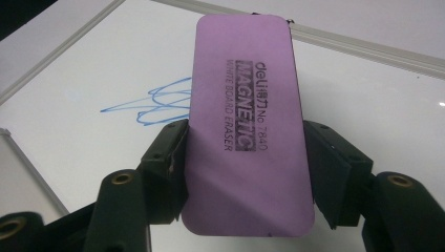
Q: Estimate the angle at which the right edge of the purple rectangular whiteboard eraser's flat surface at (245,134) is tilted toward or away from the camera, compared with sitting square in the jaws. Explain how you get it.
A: Normal (right, down, forward): [-0.03, -0.33, -0.94]
Line between the fingertips: [1.00, 0.01, 0.01]
Result: toward by 2 degrees
